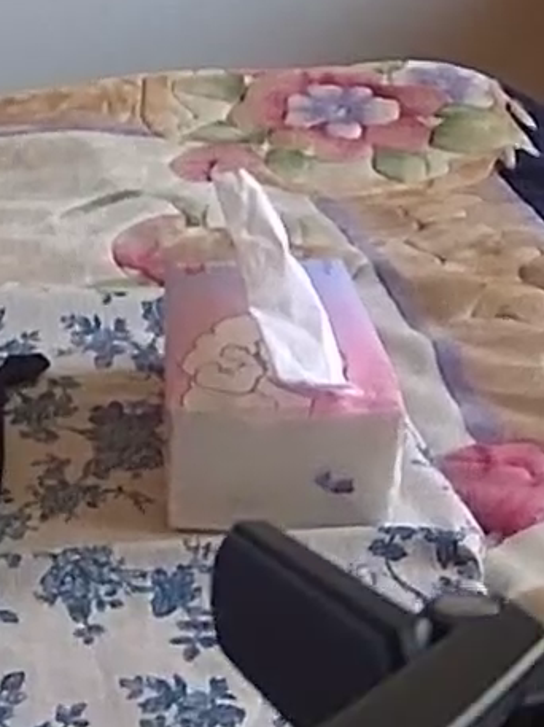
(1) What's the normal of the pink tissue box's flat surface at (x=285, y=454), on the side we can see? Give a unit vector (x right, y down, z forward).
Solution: x=0.11, y=0.32, z=-0.94
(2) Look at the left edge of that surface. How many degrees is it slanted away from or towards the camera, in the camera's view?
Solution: 8 degrees towards
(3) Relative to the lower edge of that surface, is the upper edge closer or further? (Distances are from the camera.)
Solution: closer
